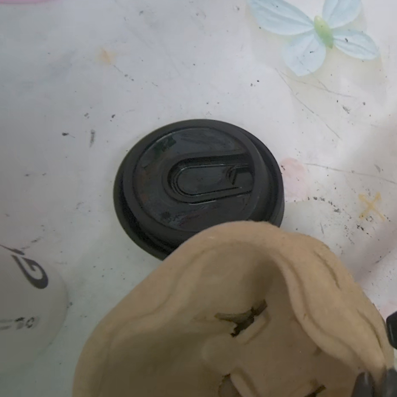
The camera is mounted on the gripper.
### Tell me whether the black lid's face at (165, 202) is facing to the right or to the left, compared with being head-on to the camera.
To the left

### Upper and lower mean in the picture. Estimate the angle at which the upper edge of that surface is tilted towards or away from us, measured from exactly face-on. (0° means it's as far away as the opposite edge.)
Away from us by 20 degrees

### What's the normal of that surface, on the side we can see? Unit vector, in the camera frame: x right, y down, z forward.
x=-0.22, y=-0.35, z=-0.91

